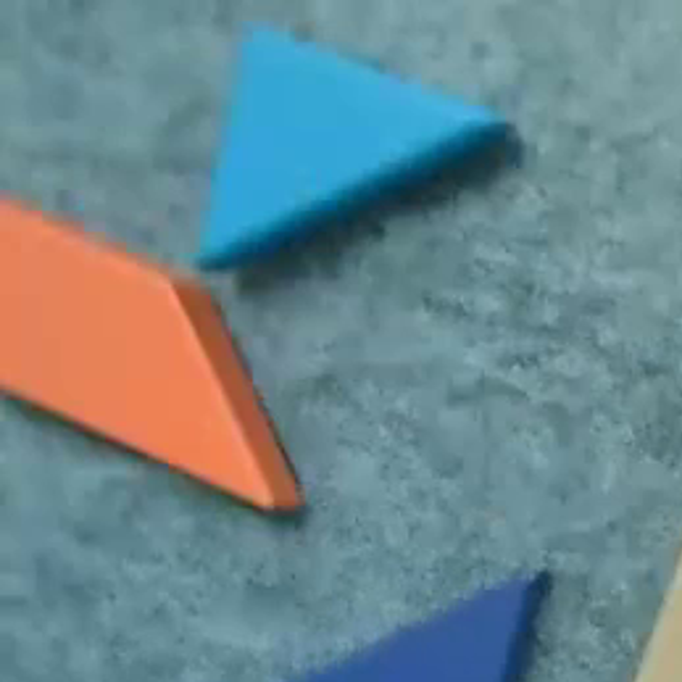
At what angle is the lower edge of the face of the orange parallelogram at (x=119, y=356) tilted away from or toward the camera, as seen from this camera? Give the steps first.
Normal (right, down, forward): x=-0.49, y=0.03, z=-0.87
Result: 4° away

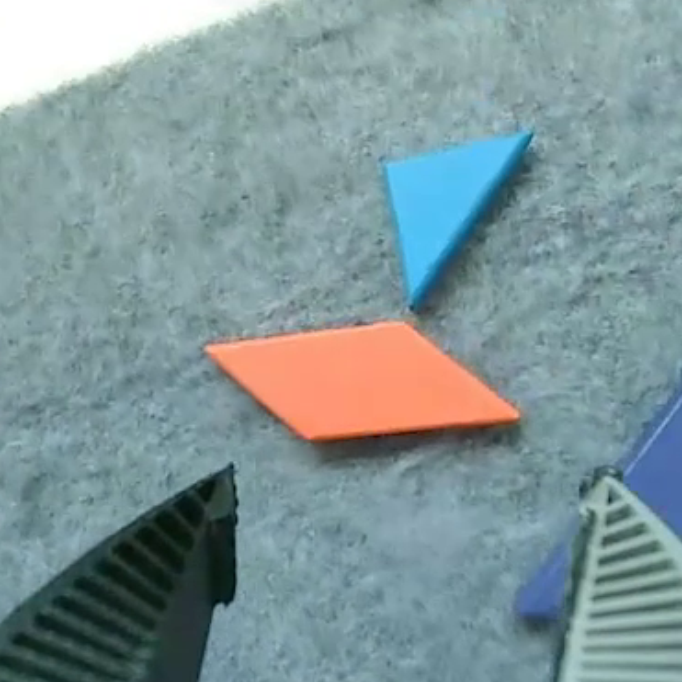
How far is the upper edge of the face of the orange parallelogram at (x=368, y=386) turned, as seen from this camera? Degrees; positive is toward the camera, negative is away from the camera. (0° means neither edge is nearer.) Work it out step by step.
Normal (right, down, forward): x=-0.24, y=-0.14, z=-0.96
Result: -5

